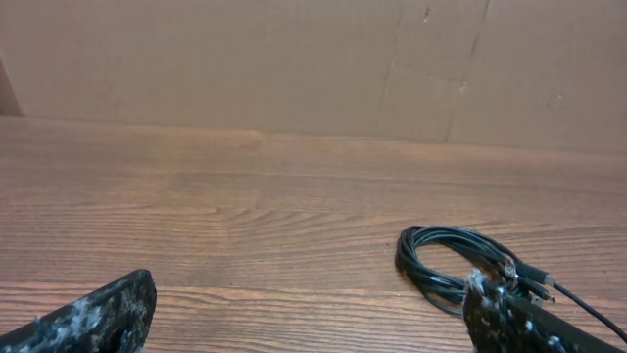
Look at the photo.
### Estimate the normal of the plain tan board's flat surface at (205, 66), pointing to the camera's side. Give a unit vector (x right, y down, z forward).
x=0.05, y=0.48, z=-0.88

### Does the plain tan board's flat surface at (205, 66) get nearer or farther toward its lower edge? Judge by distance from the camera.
Farther.

